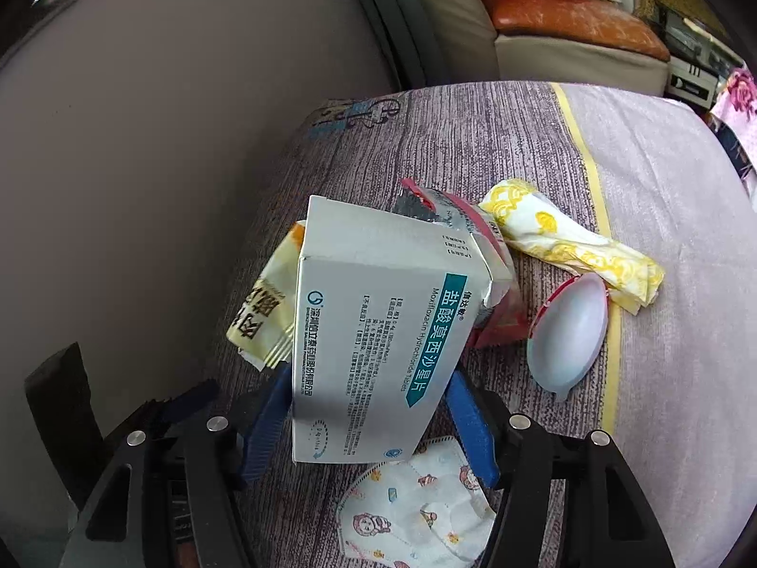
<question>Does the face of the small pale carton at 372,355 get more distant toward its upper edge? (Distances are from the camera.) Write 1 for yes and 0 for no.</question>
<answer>0</answer>
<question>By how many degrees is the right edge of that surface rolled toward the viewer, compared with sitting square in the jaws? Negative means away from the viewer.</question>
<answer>-8</answer>
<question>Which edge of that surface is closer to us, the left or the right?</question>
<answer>Left</answer>
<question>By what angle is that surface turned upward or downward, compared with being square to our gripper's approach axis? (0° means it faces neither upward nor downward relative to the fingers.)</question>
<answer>14° down</answer>
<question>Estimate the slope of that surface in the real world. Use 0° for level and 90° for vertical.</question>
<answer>58°</answer>
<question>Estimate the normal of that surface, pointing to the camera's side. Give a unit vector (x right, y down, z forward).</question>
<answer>[0.16, 0.45, -0.88]</answer>
